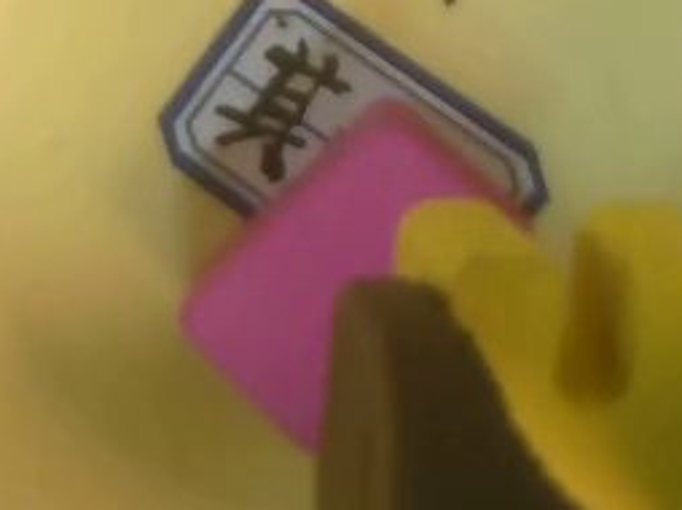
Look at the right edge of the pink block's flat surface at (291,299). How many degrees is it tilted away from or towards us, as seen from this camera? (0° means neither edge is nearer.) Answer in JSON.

{"direction": "towards", "degrees": 10}

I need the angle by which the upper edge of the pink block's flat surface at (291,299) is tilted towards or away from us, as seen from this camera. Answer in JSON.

{"direction": "towards", "degrees": 14}

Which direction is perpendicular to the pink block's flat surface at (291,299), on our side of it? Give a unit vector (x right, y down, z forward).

(-0.14, 0.21, -0.97)

